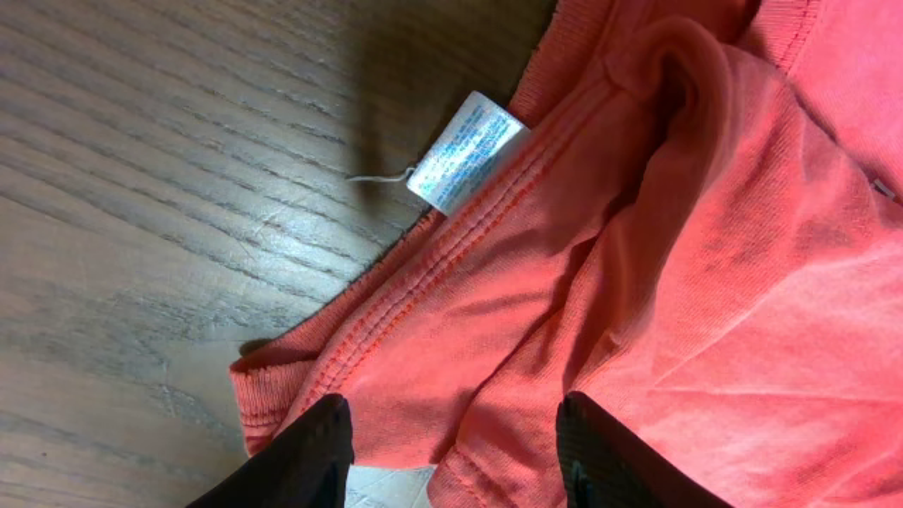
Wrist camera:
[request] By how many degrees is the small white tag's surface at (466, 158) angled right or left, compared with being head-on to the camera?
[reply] 5 degrees right
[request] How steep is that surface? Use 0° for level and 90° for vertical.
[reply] 3 degrees
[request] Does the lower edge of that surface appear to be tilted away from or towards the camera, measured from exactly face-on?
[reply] away from the camera
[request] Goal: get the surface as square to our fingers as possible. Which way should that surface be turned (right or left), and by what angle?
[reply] turn it 4 degrees left
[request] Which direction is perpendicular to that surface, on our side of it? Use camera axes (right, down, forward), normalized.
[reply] (0.06, 0.38, -0.92)
